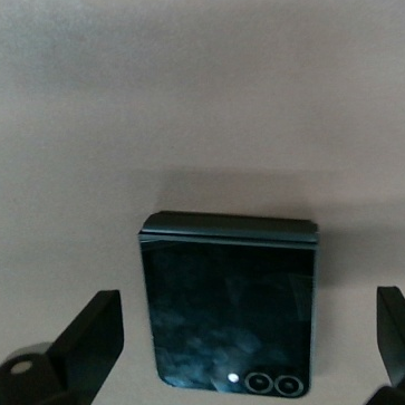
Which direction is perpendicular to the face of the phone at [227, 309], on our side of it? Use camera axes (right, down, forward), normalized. (-0.22, 0.47, -0.86)
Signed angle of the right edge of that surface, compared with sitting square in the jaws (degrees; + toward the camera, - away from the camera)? 4
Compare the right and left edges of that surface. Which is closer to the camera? Right
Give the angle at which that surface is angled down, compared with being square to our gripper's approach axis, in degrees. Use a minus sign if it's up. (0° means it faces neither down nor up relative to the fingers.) 13
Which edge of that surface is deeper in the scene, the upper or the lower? Lower
